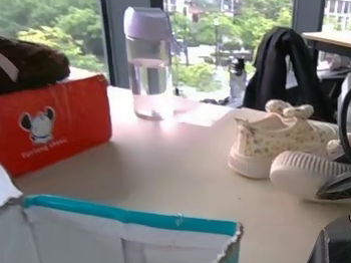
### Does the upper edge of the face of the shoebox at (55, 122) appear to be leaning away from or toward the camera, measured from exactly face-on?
toward the camera

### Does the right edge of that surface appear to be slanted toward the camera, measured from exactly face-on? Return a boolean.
false

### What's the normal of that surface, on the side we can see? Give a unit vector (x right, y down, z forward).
x=0.81, y=0.20, z=-0.55

